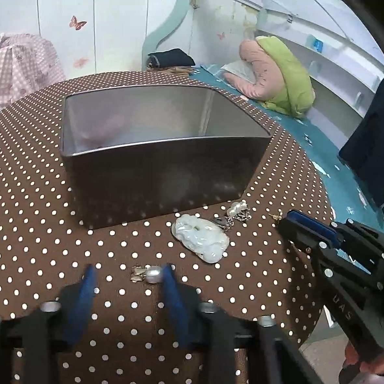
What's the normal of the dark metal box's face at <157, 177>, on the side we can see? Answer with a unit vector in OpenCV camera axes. [0.41, 0.72, -0.56]
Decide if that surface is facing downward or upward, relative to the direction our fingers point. Down
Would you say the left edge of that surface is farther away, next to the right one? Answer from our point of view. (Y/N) N
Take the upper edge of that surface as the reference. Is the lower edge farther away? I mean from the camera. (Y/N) Y
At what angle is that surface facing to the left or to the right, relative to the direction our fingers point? 18 deg right
